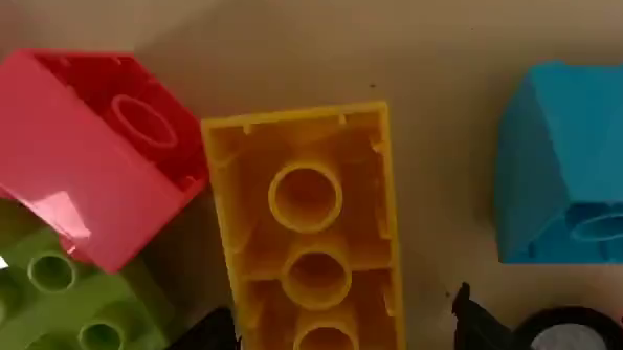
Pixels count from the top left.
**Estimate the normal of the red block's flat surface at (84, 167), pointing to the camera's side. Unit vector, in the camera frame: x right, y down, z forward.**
x=-0.02, y=0.14, z=-0.99

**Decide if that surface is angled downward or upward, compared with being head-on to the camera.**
Downward

